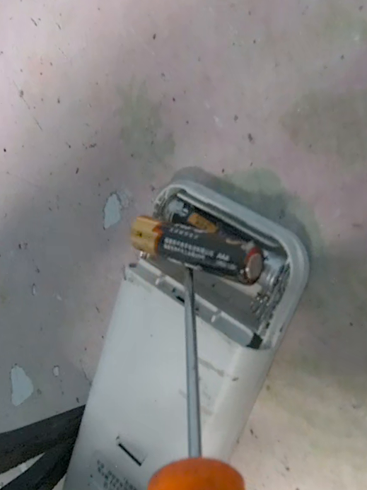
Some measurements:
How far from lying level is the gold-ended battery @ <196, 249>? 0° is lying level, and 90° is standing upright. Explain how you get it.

Ends: right <262, 268>; left <130, 230>
Axis, left to right (right, down, forward): [0.86, 0.23, -0.46]
Up: [-0.63, -0.01, -0.78]
Result: 11°

